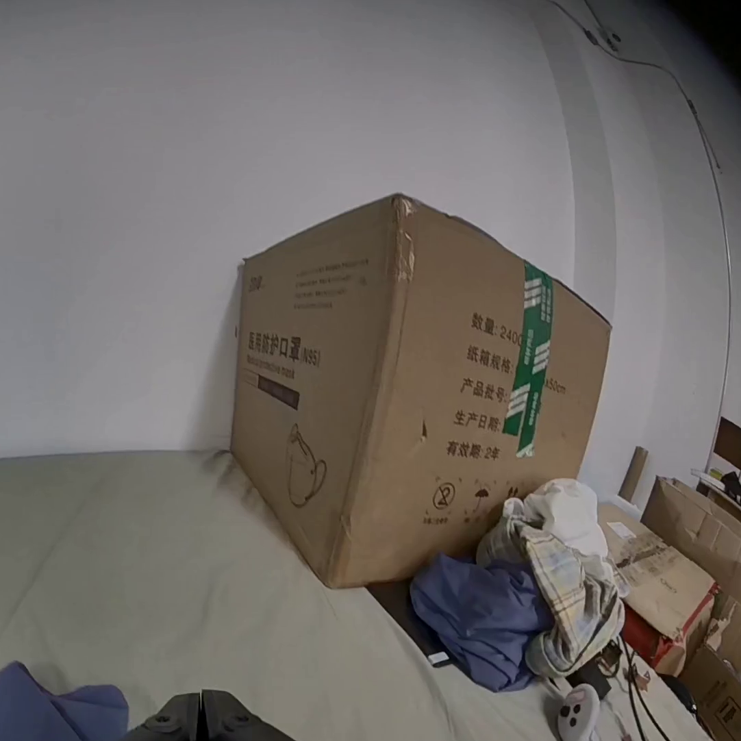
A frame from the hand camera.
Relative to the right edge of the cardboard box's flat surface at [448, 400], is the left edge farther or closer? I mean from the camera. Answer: closer
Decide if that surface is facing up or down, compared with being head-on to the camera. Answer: down
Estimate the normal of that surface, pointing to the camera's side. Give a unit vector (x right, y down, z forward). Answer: [0.51, 0.14, -0.85]
